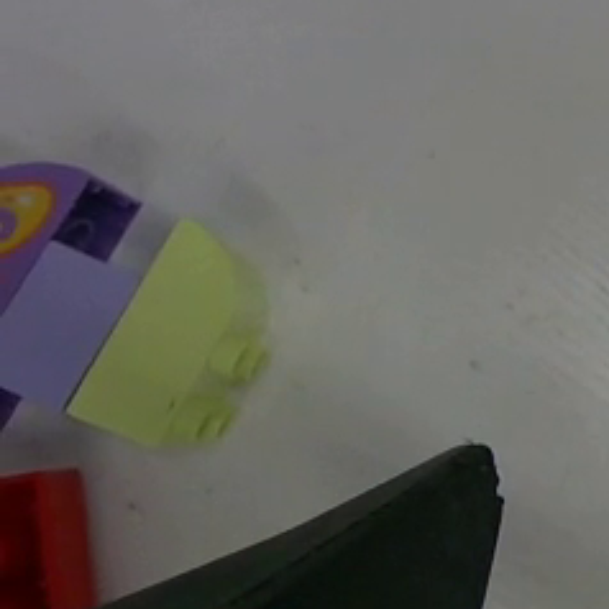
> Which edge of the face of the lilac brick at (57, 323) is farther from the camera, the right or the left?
Left.
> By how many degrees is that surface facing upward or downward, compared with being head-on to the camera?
6° up.
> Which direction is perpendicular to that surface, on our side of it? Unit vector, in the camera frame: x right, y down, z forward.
[-0.17, -0.11, -0.98]
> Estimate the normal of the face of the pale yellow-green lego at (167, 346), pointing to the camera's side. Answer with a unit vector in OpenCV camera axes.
[-0.17, -0.12, -0.98]
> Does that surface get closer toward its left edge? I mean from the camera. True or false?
False.
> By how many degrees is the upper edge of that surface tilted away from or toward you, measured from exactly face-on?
5° away.
